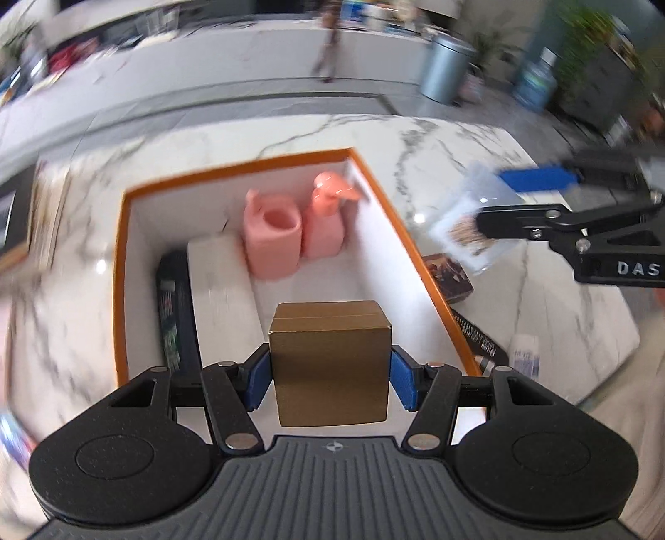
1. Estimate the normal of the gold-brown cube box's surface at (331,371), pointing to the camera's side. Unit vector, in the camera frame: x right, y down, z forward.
(0.03, 0.18, -0.98)
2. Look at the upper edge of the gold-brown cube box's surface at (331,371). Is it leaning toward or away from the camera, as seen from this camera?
Toward the camera.
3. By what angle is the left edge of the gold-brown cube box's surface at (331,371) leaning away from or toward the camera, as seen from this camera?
2° toward the camera.
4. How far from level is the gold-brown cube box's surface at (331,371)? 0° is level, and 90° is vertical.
43°.
